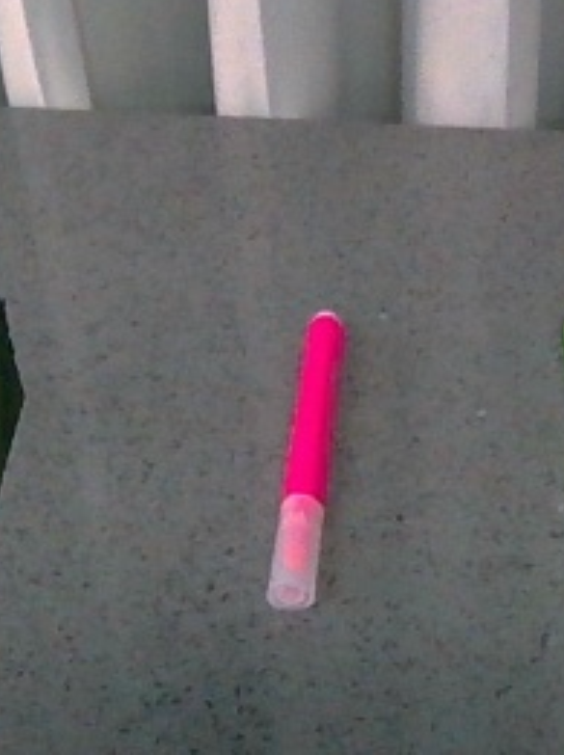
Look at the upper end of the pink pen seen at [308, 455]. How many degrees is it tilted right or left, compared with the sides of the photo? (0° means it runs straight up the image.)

7 degrees right

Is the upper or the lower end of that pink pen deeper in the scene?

The upper end

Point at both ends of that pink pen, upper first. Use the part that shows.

[327, 311] and [289, 610]

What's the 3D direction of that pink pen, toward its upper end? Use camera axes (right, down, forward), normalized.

[0.11, -0.70, 0.71]

